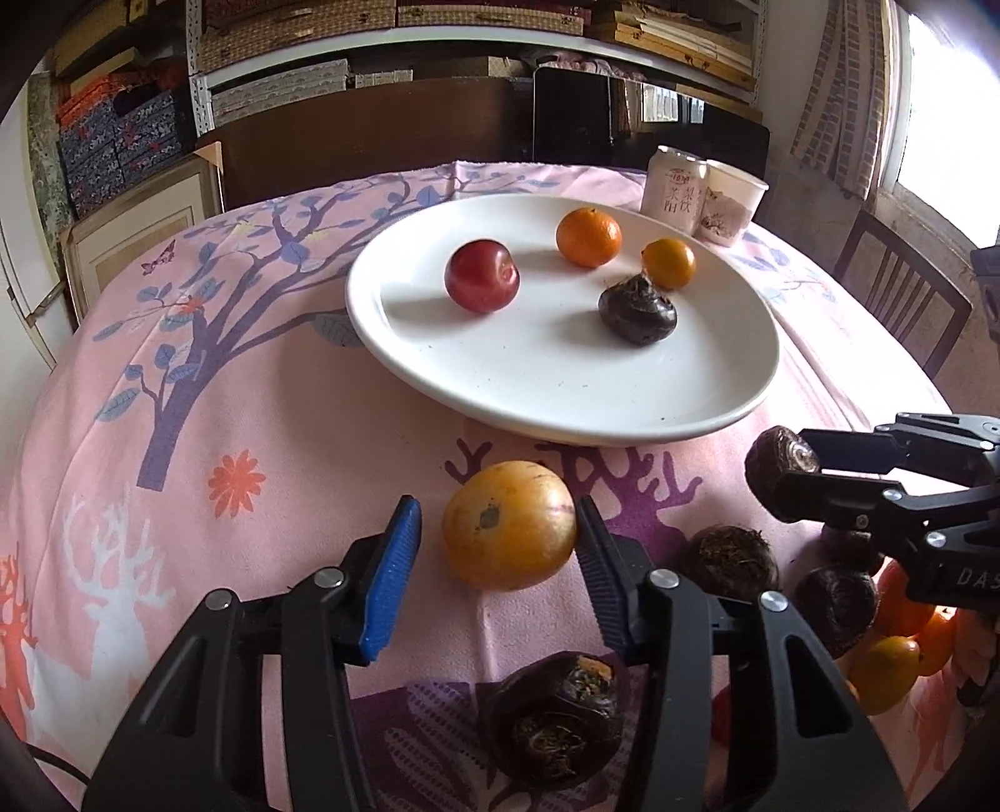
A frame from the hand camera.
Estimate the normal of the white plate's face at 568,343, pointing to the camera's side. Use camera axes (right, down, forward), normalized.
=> [0.05, -0.66, -0.75]
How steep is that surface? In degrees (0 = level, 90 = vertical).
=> 1°.
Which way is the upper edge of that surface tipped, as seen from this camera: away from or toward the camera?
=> Away.
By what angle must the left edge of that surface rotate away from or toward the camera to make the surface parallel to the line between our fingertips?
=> Turn it away from the camera by 1°.
